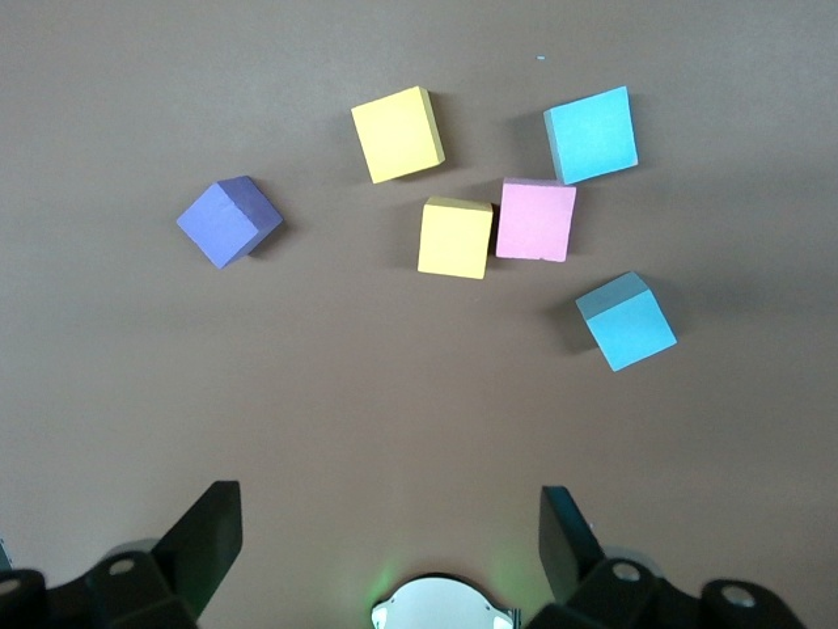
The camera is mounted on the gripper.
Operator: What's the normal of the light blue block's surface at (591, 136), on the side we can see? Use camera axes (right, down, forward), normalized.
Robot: (-0.12, 0.34, -0.93)
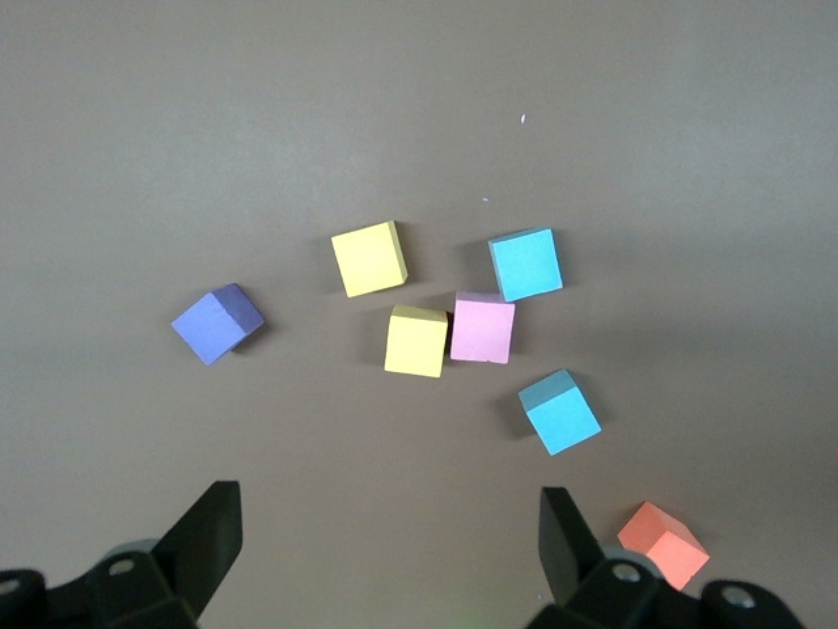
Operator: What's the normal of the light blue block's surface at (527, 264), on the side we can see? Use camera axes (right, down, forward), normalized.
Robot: (-0.04, 0.20, -0.98)
